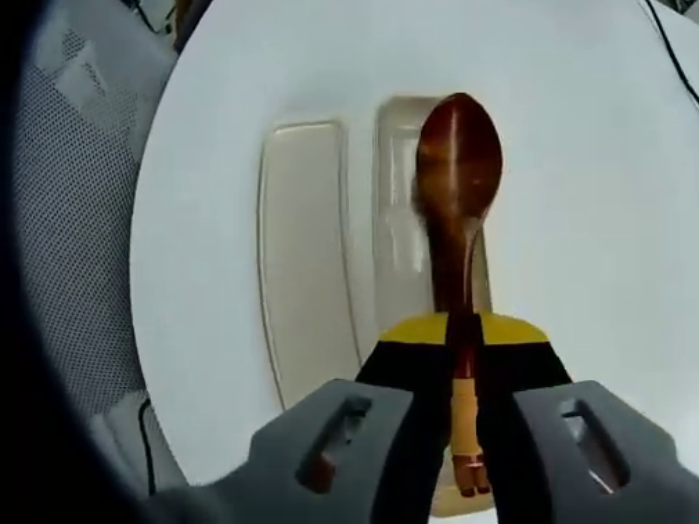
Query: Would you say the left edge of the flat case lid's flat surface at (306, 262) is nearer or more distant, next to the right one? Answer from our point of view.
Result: More distant.
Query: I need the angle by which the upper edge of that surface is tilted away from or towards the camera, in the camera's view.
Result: 5° away.
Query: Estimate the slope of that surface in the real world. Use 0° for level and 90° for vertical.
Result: 0°.
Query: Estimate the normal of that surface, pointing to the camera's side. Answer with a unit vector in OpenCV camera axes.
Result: [-0.16, -0.08, -0.98]
